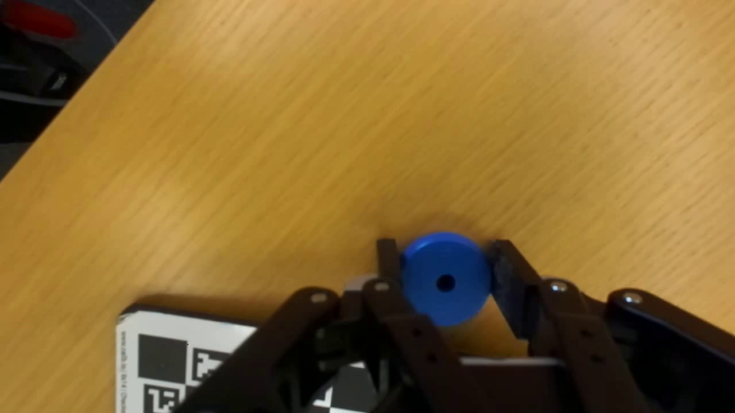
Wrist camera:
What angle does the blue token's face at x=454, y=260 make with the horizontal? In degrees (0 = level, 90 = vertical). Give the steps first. Normal (right, down, forward): [0.01, 0.21, -0.98]
Up: [0.02, 0.23, -0.97]
Result: 1 degree
